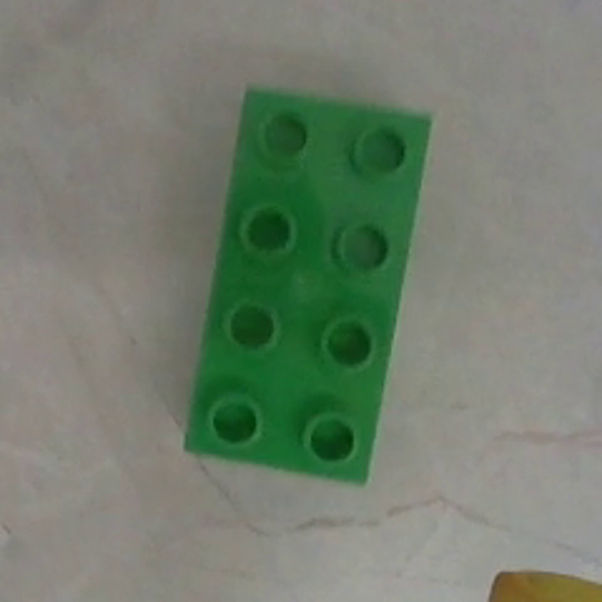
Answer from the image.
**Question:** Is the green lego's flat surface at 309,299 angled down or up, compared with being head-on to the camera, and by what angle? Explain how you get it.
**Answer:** Normal (right, down, forward): x=0.14, y=0.09, z=-0.99
Result: down by 5 deg

